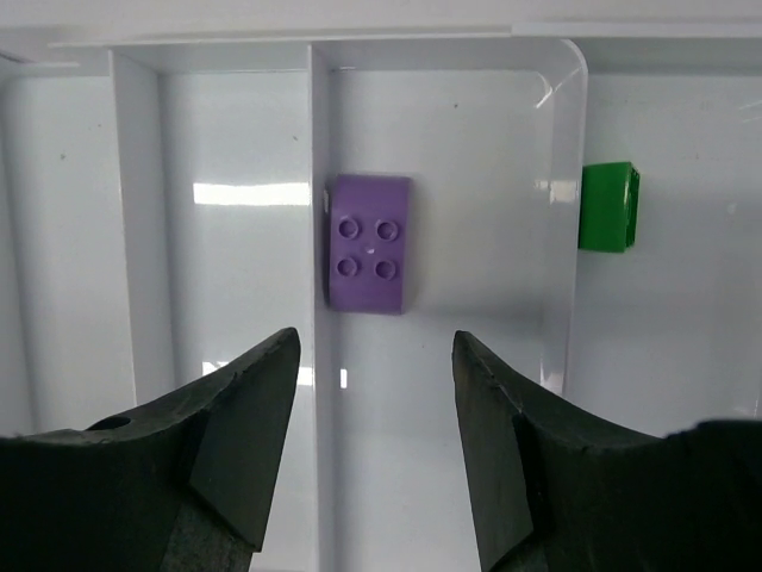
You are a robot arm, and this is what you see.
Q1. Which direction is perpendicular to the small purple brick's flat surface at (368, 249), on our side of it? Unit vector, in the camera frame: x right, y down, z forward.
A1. x=0.00, y=0.23, z=-0.97

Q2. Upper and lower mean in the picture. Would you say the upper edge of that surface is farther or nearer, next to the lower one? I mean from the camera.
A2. Nearer.

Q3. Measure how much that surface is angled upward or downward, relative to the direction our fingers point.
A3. Up by 37 degrees.

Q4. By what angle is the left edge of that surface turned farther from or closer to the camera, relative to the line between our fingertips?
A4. Closer by 2 degrees.

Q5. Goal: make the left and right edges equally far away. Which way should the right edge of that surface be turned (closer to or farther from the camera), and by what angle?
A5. Turn it farther from the camera by 2 degrees.

